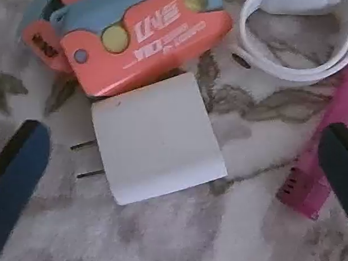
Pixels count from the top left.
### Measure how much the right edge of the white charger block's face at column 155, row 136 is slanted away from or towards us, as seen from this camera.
towards by 9°

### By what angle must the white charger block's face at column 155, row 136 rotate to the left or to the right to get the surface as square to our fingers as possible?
turn it right by 7°

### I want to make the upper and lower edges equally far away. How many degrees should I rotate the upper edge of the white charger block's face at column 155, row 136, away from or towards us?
turn it towards us by 5°

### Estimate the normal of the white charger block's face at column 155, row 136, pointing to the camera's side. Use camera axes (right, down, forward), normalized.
[-0.11, -0.10, -0.99]

